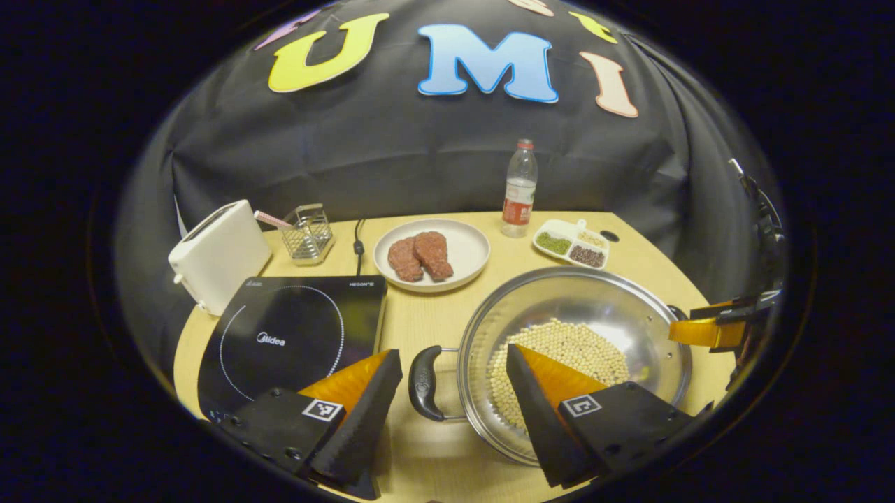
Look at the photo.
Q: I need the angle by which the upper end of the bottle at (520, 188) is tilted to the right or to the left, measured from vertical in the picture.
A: right by 7 degrees
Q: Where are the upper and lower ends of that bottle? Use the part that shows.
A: (524, 139) and (512, 237)
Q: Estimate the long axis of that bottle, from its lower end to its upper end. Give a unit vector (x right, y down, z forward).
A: [0.03, -0.89, -0.45]
